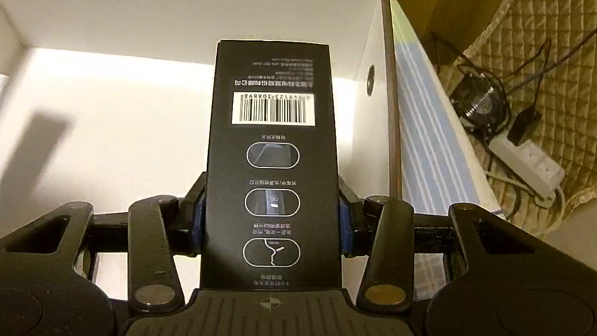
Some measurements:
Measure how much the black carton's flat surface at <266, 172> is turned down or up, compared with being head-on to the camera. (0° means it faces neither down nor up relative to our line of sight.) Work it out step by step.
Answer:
Normal (right, down, forward): [0.10, -0.28, -0.96]
Result: up by 16 deg
